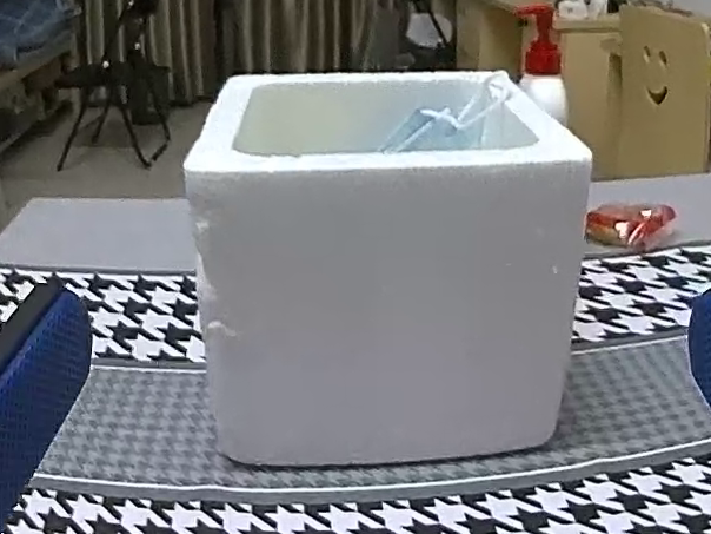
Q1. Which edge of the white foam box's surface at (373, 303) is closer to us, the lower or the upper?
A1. Upper

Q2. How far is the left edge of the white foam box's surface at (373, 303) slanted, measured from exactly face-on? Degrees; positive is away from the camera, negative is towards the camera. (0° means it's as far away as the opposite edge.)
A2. -5

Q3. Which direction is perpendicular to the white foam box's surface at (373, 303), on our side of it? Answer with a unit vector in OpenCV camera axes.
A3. (0.05, 0.46, -0.89)

